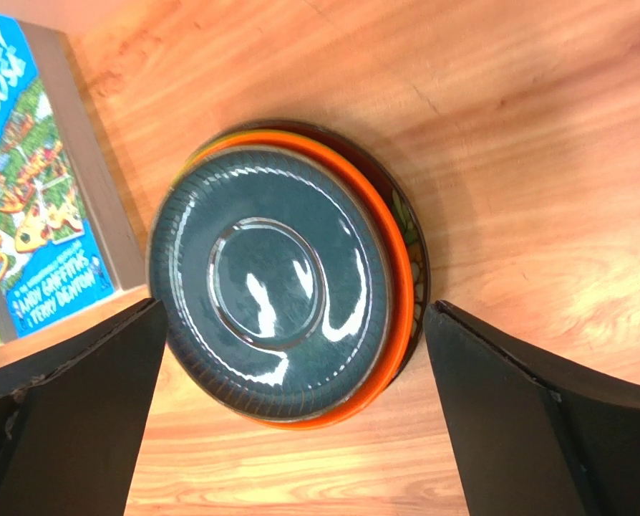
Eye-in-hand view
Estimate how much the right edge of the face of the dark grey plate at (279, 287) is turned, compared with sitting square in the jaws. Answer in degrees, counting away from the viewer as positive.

-26

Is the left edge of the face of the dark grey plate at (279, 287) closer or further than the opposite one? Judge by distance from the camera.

further

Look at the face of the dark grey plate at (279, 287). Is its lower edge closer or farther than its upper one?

farther

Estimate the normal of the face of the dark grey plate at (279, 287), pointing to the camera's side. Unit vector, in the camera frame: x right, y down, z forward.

x=-0.40, y=0.20, z=-0.90

